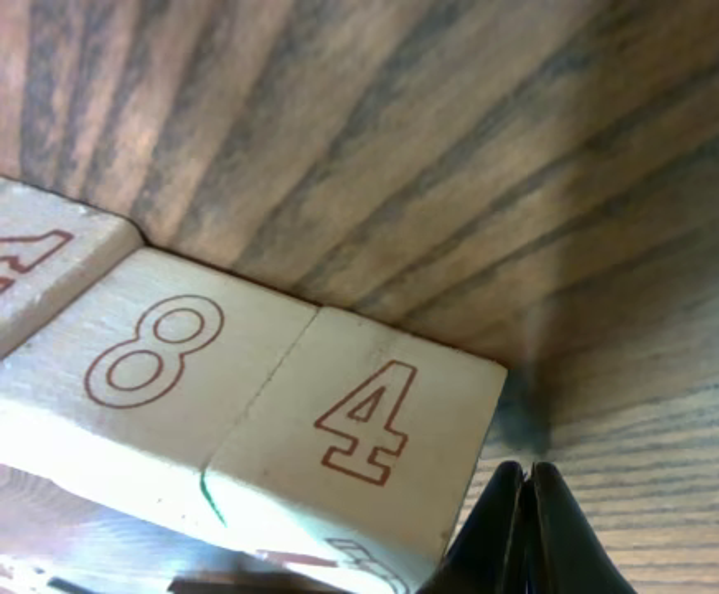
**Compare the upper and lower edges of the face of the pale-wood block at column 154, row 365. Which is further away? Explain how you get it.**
Normal (right, down, forward): x=-0.09, y=-0.55, z=-0.83
Result: the upper edge

